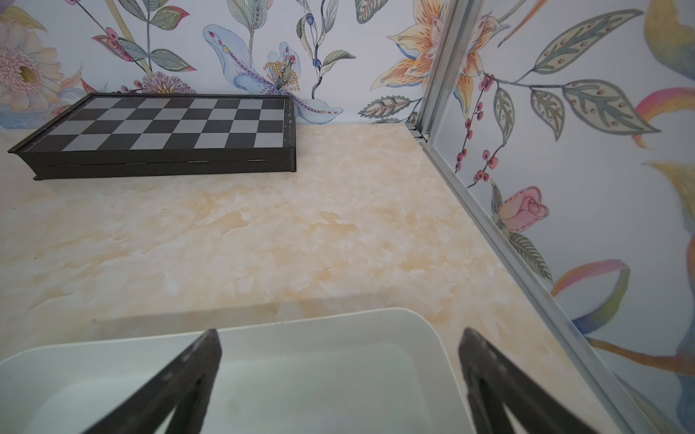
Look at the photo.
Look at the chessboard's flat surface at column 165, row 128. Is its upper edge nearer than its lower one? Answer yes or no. No
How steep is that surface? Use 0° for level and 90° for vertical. 1 deg
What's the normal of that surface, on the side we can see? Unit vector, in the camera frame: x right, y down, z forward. x=0.08, y=-0.68, z=-0.73
